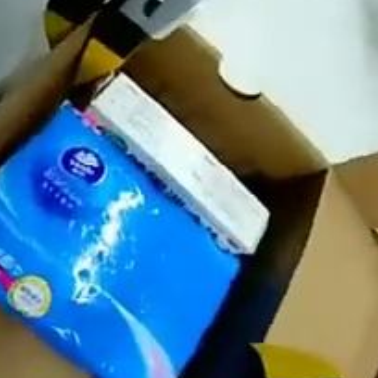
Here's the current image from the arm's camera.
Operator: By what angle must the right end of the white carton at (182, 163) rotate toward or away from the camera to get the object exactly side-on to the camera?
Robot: Turn it toward the camera by 12°.
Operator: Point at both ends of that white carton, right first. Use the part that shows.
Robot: (260, 243) and (100, 86)
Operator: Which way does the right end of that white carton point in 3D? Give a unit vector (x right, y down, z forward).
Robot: [0.70, 0.67, 0.24]
